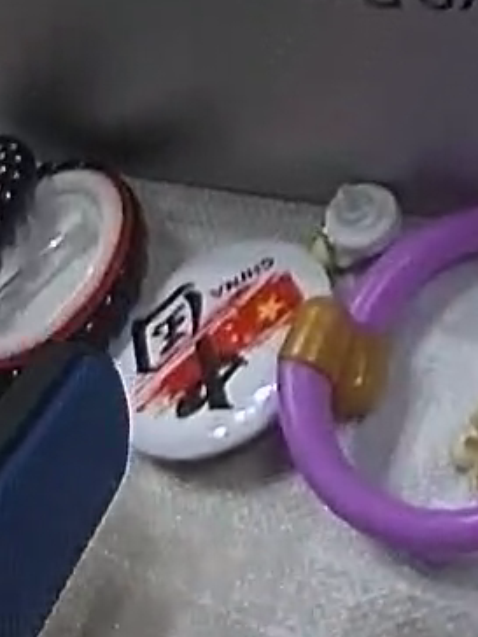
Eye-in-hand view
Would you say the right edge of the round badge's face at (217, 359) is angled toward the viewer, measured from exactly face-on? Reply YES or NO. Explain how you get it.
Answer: Normal (right, down, forward): x=-0.51, y=-0.55, z=-0.66
Result: YES
